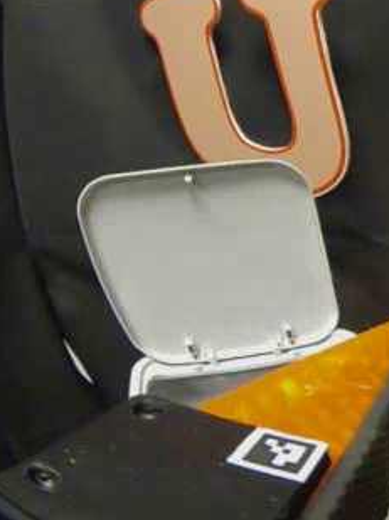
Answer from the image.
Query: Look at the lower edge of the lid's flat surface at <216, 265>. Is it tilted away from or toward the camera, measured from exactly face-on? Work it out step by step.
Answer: Normal (right, down, forward): x=0.06, y=0.42, z=-0.90
Result: Away
